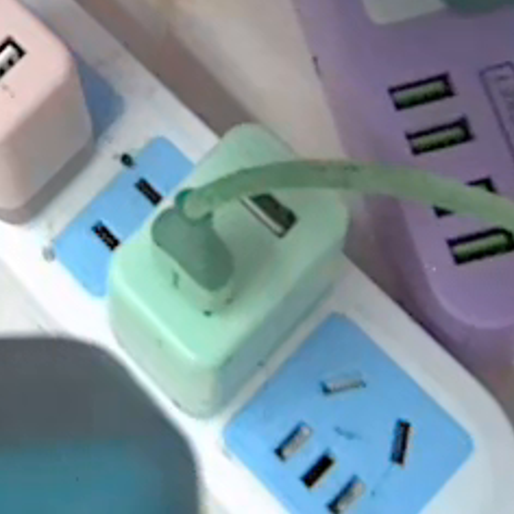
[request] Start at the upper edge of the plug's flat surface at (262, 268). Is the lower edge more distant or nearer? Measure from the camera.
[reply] Nearer
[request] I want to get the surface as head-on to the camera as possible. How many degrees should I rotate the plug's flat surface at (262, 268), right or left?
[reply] Turn it left by 3°
